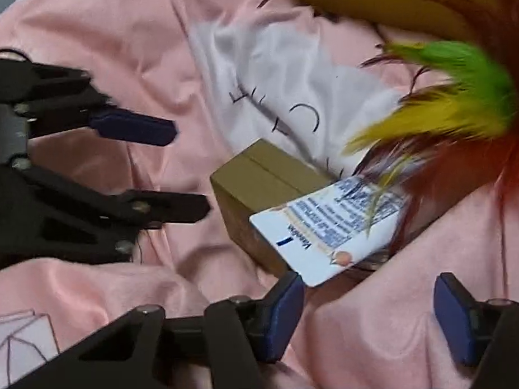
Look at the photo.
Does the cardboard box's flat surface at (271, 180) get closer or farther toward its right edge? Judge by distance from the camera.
closer
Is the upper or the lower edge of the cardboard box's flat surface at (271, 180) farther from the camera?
upper
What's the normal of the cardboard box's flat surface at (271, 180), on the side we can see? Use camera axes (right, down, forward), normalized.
(-0.23, -0.69, -0.68)
